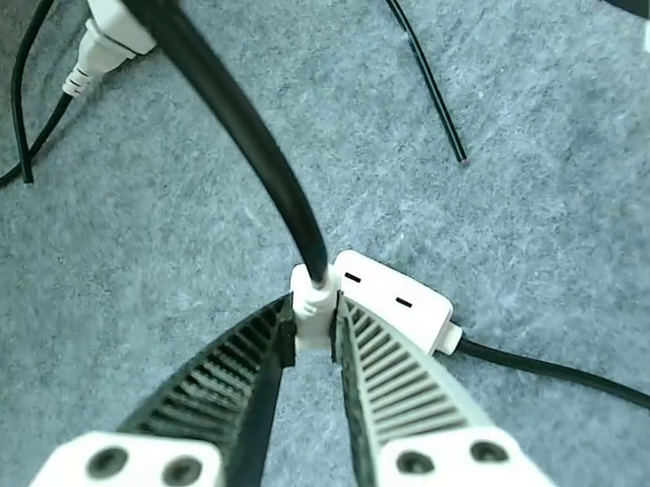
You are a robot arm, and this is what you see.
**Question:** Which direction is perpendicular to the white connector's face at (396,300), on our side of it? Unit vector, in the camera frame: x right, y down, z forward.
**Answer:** [-0.19, -0.08, -0.98]

